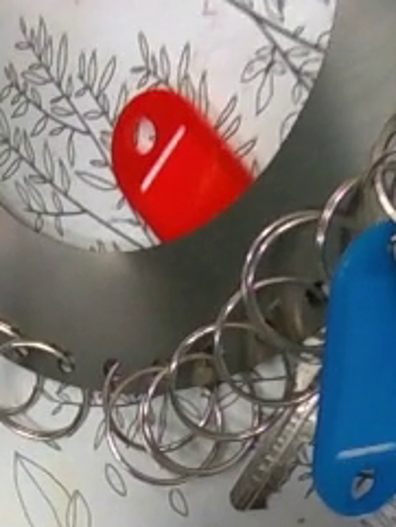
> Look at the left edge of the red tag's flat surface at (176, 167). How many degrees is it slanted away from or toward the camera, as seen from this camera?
28 degrees away from the camera.
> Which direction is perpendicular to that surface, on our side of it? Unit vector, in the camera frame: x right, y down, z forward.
(-0.45, 0.02, -0.89)
